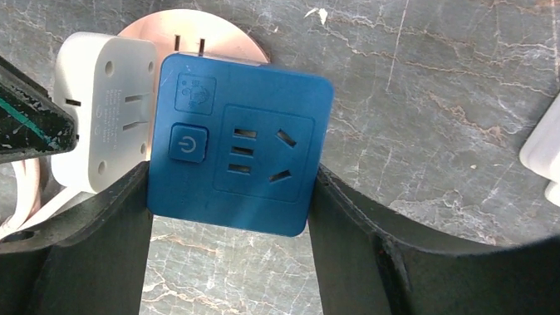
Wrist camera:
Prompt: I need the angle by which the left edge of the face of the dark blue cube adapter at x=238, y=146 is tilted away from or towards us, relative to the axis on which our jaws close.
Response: away by 2 degrees

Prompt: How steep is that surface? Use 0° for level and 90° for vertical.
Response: 4 degrees

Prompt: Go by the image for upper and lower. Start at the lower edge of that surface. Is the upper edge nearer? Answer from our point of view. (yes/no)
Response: yes

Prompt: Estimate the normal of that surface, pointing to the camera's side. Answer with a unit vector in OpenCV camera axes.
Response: (0.08, 0.23, -0.97)

